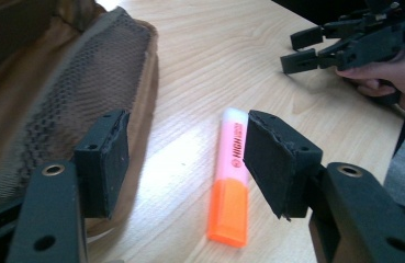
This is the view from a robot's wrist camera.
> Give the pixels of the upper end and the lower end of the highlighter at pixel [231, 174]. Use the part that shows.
[234, 108] and [227, 245]
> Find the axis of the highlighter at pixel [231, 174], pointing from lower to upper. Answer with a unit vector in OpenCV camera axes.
(0.12, -0.74, 0.66)
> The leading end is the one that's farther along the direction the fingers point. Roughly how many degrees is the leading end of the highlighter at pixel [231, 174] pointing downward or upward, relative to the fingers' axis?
32° upward
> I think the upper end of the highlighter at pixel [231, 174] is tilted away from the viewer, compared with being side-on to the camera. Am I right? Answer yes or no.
Yes
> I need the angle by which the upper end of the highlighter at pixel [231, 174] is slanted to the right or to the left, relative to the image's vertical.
3° to the right
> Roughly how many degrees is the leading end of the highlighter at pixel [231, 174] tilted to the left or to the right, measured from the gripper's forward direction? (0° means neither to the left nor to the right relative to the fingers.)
14° to the right
